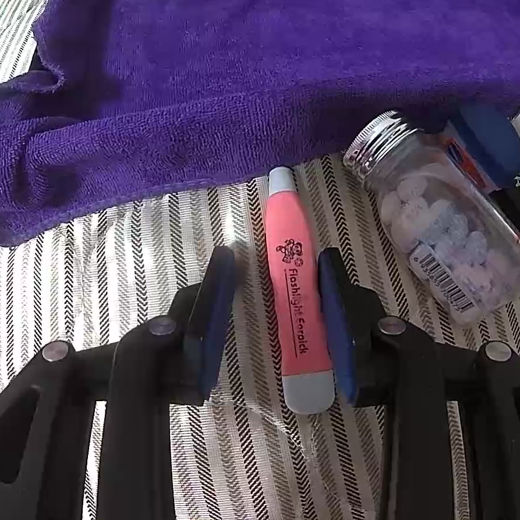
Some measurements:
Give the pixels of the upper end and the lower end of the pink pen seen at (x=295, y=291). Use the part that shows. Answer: (x=280, y=167) and (x=310, y=413)
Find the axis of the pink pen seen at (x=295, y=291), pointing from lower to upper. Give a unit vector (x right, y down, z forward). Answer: [-0.09, -0.96, 0.25]
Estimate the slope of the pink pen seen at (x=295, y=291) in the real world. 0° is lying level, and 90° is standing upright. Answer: 1 degree.
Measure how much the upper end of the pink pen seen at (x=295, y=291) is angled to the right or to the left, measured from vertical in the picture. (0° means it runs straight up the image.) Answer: 7 degrees to the left.
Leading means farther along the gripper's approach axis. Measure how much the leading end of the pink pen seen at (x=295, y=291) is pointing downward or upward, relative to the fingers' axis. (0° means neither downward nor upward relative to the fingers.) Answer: 45 degrees upward.
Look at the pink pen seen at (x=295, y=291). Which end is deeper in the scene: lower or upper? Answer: The upper end.
